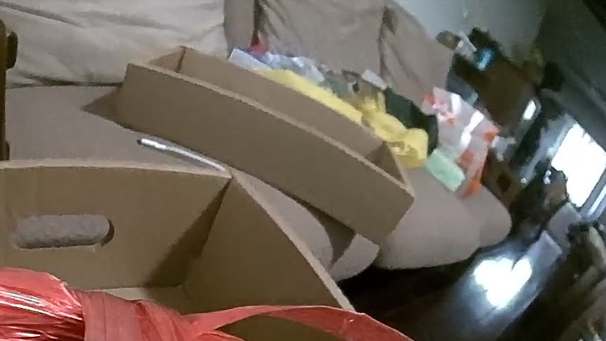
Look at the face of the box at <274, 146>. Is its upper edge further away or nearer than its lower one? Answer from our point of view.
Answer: nearer
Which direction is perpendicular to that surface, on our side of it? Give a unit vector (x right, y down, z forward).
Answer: x=-0.05, y=0.37, z=-0.93
